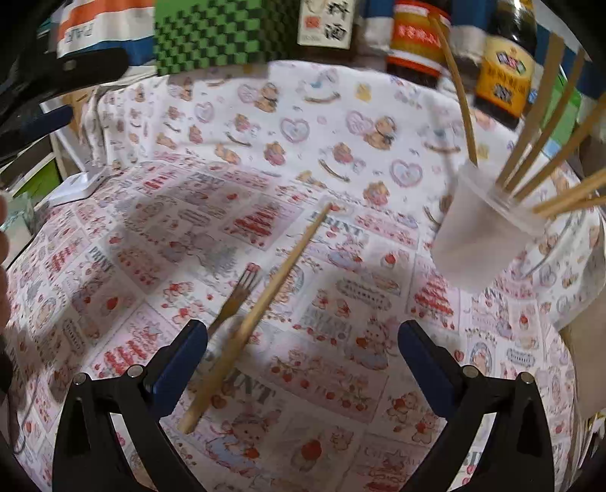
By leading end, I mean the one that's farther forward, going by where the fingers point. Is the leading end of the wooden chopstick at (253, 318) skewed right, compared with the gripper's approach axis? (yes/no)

yes

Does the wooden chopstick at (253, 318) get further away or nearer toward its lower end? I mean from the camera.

nearer

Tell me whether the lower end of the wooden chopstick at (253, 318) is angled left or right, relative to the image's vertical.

left

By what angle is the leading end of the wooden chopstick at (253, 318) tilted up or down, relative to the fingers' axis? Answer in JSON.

{"direction": "up", "degrees": 30}

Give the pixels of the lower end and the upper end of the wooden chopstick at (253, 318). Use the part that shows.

(181, 431) and (329, 202)

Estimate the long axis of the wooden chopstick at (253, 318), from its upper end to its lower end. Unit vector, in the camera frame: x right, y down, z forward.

(-0.40, 0.62, -0.68)

